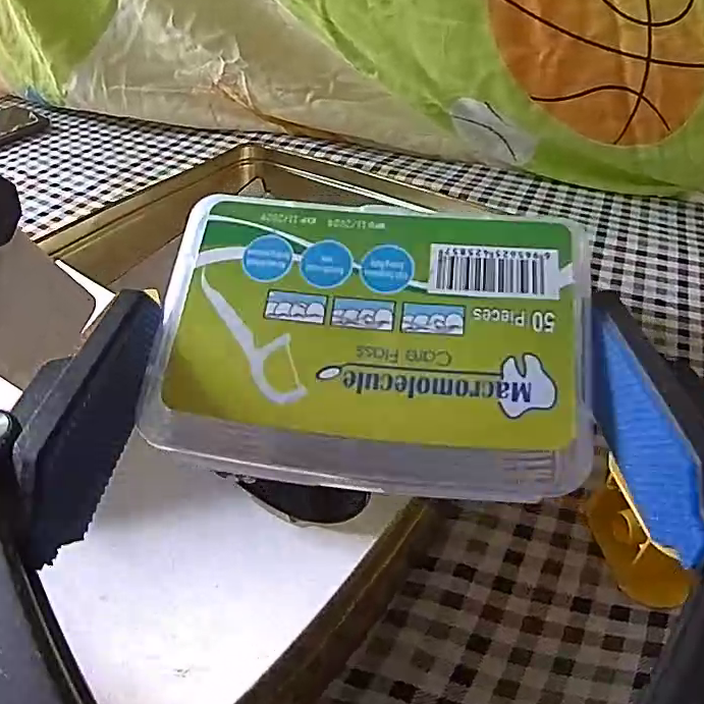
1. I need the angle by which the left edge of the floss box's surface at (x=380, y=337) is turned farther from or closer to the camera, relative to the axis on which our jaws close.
4° farther from the camera
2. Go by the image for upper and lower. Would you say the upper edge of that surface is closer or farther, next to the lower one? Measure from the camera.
farther
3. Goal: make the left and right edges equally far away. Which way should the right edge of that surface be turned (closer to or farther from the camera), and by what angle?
turn it 3° farther from the camera
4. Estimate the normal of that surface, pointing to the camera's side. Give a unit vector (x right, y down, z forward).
x=-0.09, y=-0.31, z=-0.95
